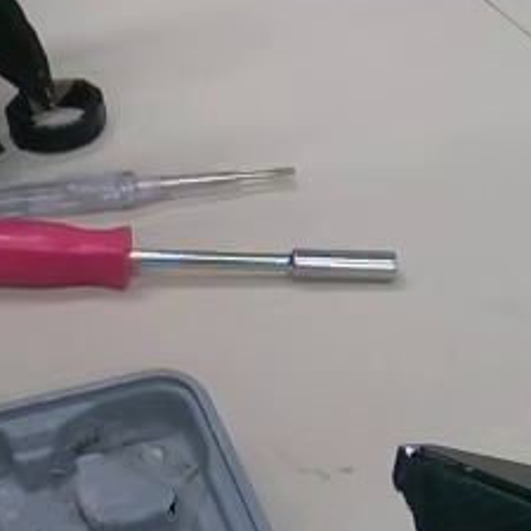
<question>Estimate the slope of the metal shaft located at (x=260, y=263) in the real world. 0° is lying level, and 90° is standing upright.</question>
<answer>1°</answer>
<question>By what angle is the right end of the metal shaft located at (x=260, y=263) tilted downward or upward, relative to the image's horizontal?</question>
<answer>2° downward</answer>
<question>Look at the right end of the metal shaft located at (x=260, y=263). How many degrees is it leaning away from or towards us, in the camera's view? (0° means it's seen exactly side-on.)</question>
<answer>5° towards us</answer>
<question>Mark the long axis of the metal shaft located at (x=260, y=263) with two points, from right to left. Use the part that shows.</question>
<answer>(x=398, y=267) and (x=130, y=259)</answer>
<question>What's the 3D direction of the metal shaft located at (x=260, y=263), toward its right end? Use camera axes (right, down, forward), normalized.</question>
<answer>x=1.00, y=0.05, z=-0.08</answer>
